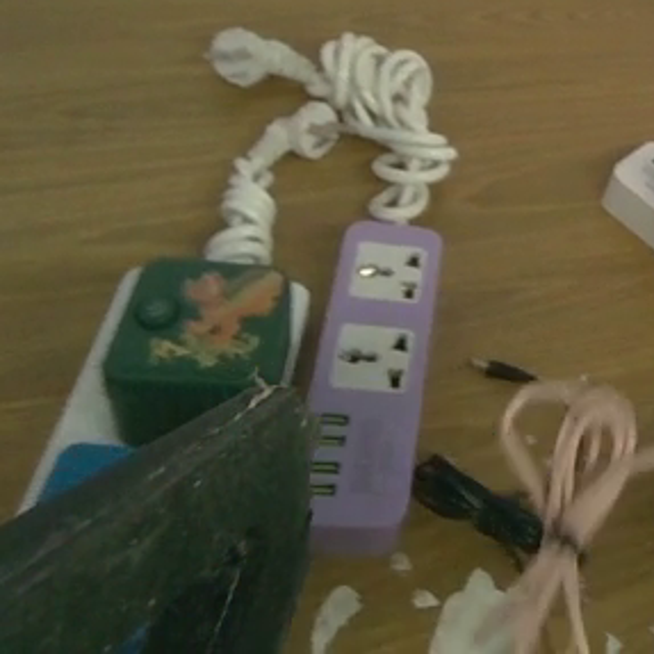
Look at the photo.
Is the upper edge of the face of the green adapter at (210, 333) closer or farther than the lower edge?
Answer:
farther
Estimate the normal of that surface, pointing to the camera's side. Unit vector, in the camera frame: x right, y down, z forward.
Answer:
[0.01, -0.51, -0.86]
